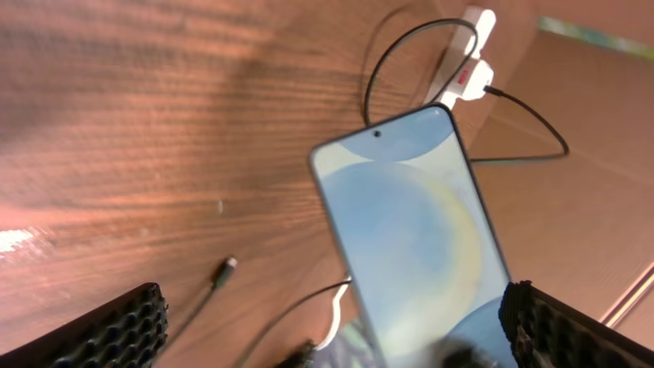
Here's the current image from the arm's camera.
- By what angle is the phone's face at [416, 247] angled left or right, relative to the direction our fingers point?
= 5 deg left
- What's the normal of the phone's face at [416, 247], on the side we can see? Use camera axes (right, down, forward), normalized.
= [-0.09, 0.03, -1.00]
